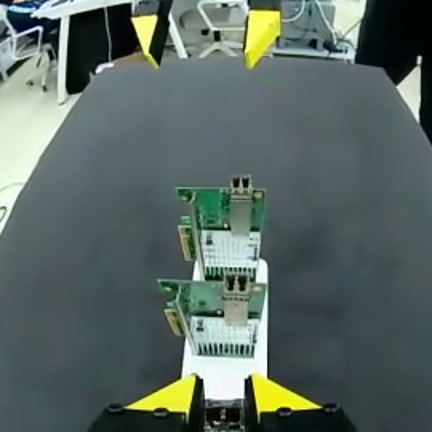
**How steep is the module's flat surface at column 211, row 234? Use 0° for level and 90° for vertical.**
87°.

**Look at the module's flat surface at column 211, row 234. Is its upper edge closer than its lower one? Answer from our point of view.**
Yes.

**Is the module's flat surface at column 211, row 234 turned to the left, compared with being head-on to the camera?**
Yes.

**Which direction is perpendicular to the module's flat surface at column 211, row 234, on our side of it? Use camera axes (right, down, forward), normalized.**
x=-0.09, y=0.73, z=-0.68

